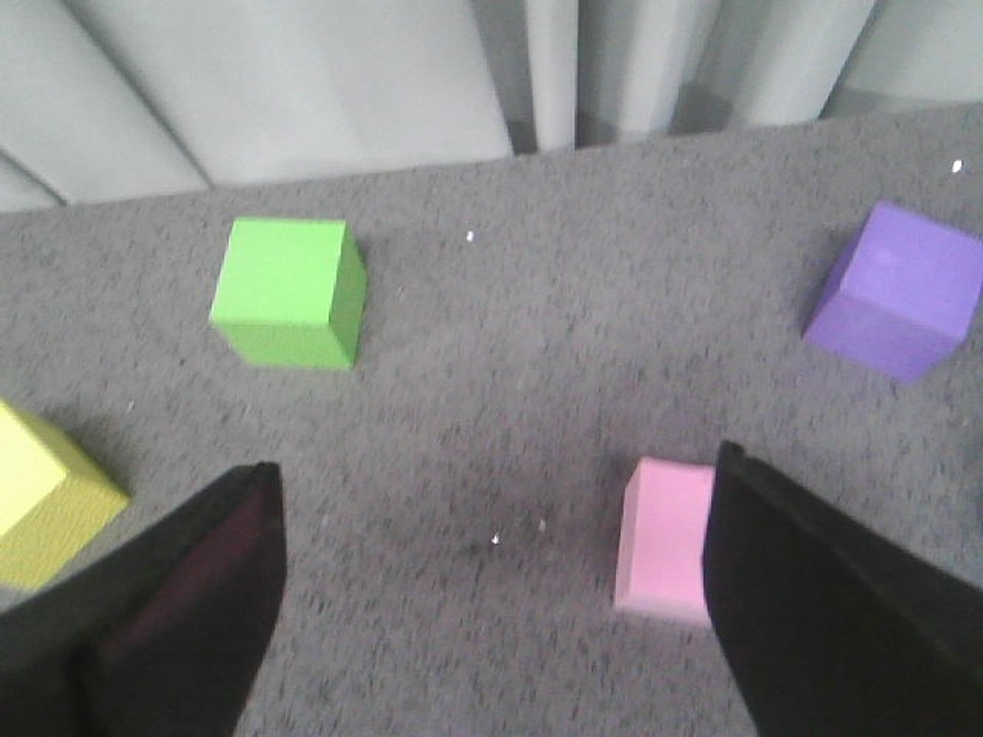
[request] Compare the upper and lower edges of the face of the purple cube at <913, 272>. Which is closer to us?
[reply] The lower edge
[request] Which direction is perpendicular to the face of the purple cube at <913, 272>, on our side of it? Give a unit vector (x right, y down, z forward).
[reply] (-0.05, -0.37, -0.93)
